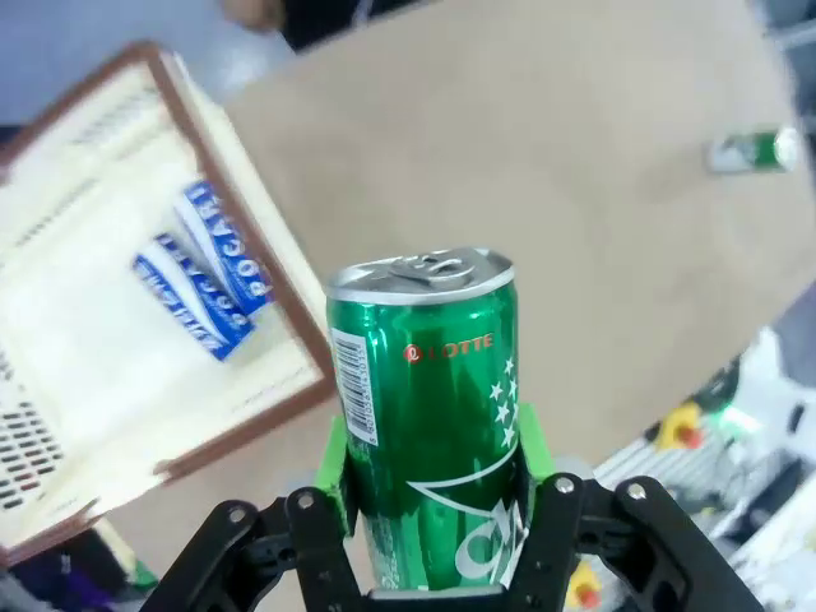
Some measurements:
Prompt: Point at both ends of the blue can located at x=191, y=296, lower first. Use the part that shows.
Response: x=239, y=344 and x=145, y=247

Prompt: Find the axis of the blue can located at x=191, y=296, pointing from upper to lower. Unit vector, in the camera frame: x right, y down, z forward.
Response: [0.71, 0.69, 0.13]

